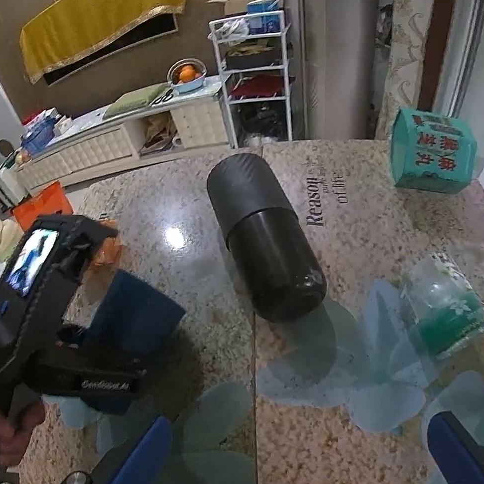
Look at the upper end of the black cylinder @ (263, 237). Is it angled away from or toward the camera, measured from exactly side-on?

Away.

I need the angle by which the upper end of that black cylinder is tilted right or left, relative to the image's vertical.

Left by 22 degrees.

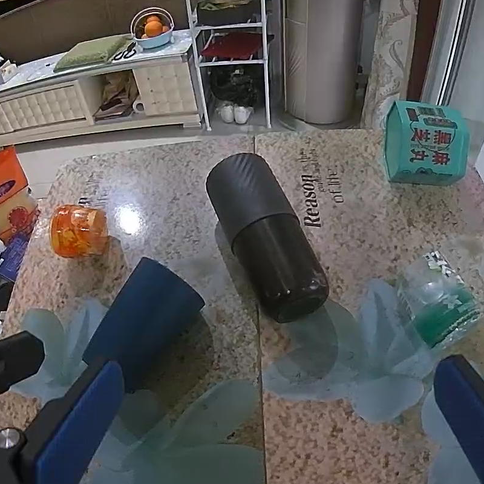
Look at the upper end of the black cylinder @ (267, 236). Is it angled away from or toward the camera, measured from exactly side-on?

Away.

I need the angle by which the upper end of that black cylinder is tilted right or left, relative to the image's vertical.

Left by 26 degrees.

